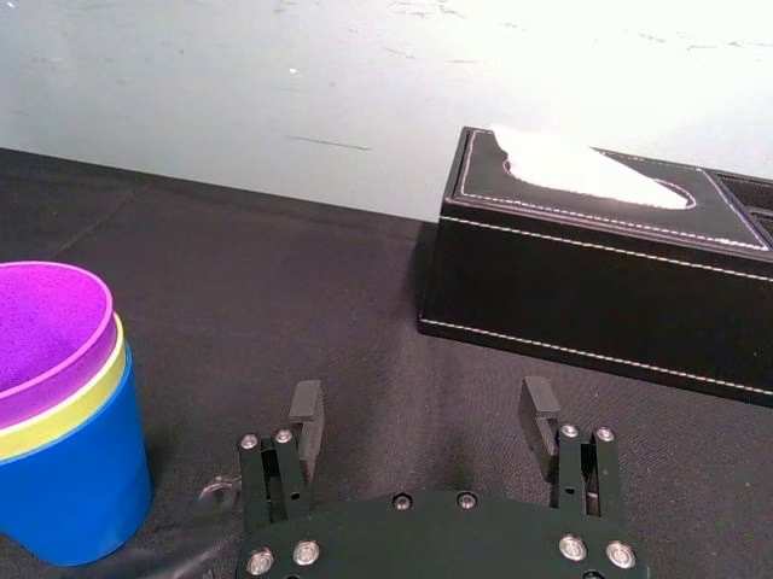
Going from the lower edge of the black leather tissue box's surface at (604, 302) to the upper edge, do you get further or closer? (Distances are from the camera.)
Closer.
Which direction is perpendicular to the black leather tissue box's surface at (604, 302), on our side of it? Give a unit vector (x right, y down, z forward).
(-0.21, 0.59, -0.78)
